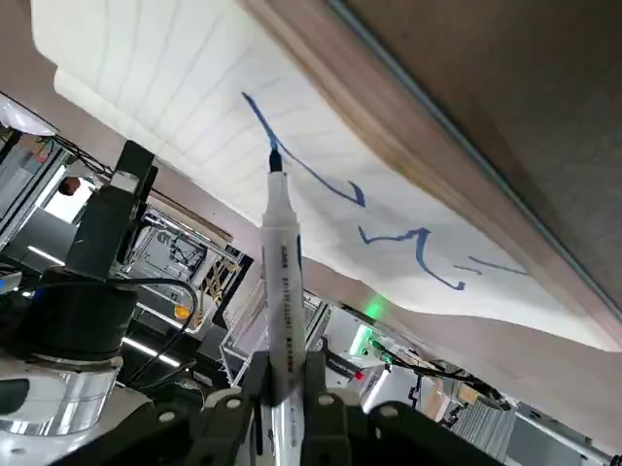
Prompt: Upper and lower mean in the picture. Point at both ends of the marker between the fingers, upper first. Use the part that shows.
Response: 275,147 and 293,465

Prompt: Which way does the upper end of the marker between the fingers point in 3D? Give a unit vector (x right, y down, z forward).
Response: (-0.04, -0.99, -0.12)

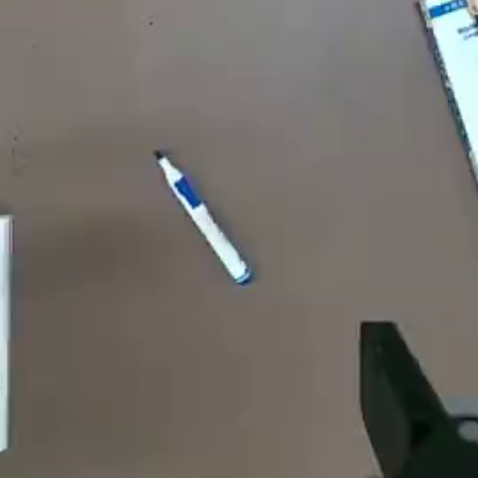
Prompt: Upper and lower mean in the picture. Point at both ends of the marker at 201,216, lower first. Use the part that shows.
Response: 247,283 and 157,152

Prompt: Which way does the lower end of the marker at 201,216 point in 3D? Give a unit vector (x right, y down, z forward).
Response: (0.56, 0.80, 0.23)

